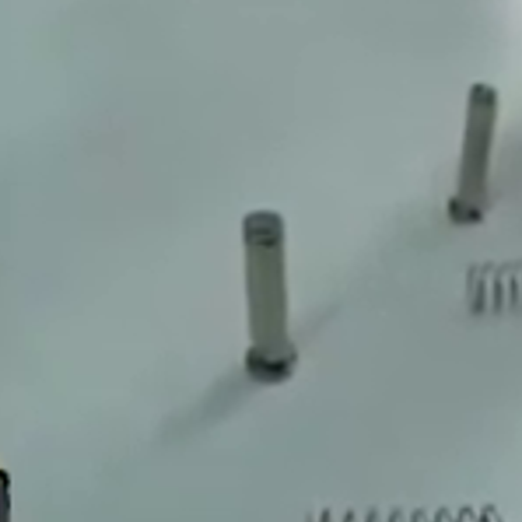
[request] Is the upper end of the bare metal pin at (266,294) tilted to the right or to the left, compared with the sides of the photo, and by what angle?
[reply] 3 deg left
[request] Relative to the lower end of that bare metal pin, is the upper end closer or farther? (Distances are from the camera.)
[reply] closer
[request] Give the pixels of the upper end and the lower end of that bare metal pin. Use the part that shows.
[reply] (262,211) and (272,377)
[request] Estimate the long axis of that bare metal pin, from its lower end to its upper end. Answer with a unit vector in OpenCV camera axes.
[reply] x=-0.03, y=-0.76, z=-0.65
